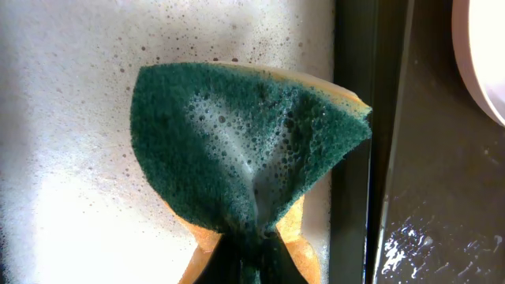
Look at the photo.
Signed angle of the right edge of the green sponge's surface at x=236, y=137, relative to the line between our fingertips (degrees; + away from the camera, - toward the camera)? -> -4
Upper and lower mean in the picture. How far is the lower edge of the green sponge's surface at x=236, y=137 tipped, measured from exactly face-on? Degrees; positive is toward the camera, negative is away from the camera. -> -2
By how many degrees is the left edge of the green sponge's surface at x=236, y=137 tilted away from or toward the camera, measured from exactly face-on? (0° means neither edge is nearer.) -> 8° away
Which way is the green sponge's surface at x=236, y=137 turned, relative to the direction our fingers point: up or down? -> up
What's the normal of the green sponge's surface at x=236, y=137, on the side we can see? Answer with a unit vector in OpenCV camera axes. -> [-0.07, 0.05, -1.00]
